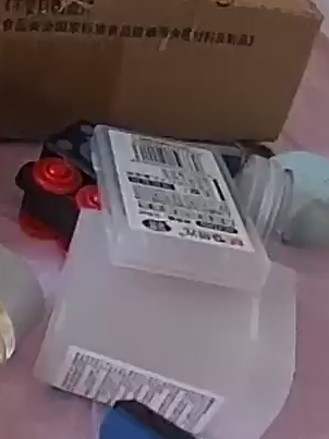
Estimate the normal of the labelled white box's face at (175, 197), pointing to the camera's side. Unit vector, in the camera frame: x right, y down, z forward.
x=0.28, y=-0.84, z=-0.46
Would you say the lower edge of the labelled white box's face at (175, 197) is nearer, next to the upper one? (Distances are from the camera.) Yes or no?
yes
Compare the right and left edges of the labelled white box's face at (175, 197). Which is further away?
the right edge
